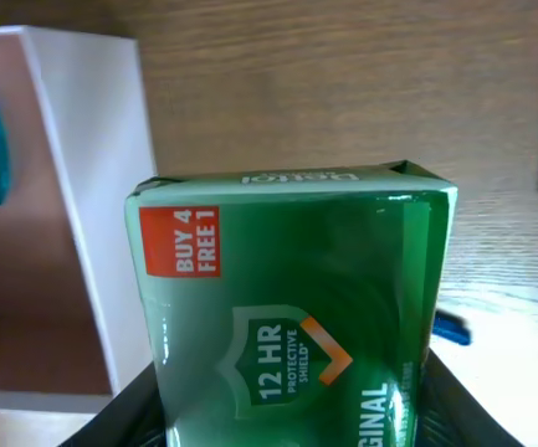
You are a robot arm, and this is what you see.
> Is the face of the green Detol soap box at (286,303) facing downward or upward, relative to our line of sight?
Down
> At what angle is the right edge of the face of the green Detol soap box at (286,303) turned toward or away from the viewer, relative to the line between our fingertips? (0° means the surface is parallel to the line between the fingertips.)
1 degree away
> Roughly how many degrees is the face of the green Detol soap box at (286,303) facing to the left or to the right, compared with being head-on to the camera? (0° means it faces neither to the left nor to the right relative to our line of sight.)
3 degrees right
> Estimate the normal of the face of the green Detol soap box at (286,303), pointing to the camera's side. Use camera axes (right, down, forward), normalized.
[0.00, 0.25, -0.97]
